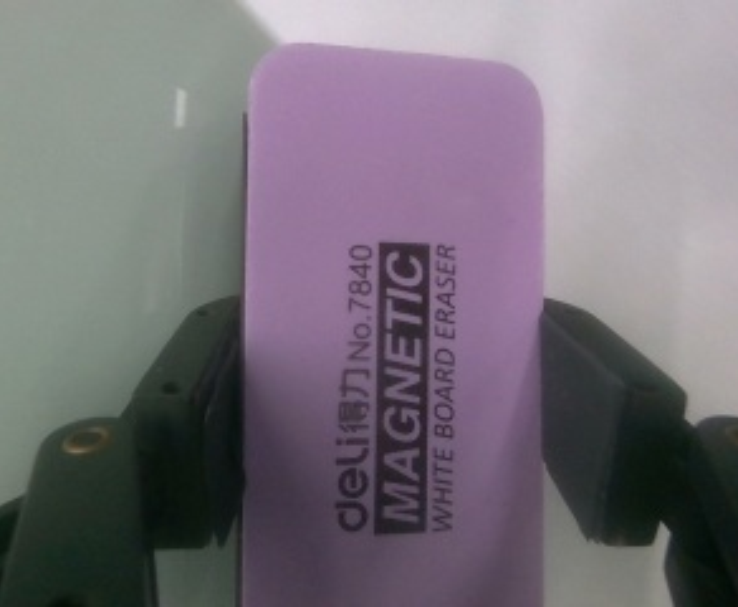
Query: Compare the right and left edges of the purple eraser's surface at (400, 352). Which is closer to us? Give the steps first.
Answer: Normal (right, down, forward): x=0.19, y=-0.10, z=-0.98
Result: Left.
